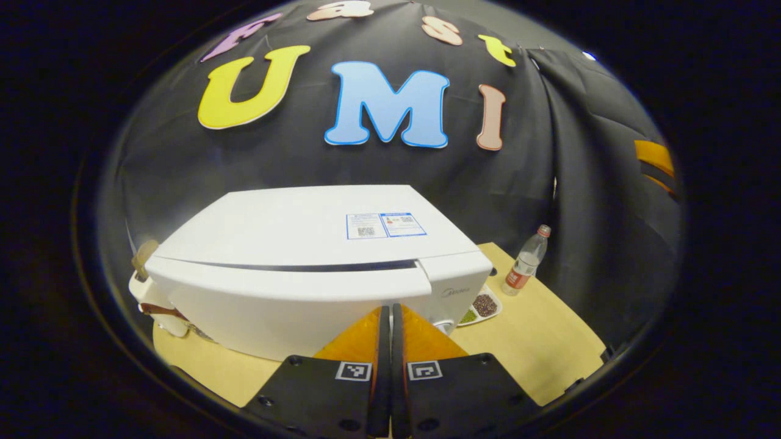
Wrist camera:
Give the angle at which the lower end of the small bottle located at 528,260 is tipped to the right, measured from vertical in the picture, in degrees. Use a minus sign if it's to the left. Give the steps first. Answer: Ends: lower 506,294; upper 546,225
Result: -30
